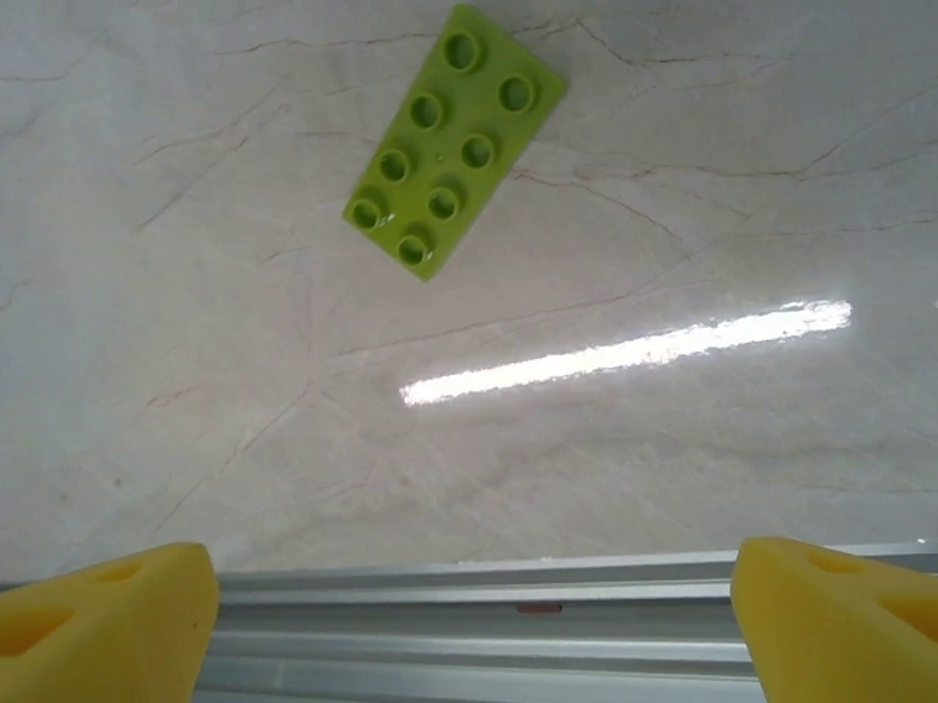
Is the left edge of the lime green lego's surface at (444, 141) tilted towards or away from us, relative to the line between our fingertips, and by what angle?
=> Away from us by 20°
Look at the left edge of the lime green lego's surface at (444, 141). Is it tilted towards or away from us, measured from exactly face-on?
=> Away from us
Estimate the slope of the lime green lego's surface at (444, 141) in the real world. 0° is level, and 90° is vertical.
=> 3°
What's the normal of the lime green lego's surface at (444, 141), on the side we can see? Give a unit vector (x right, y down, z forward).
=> [-0.33, 0.40, -0.86]
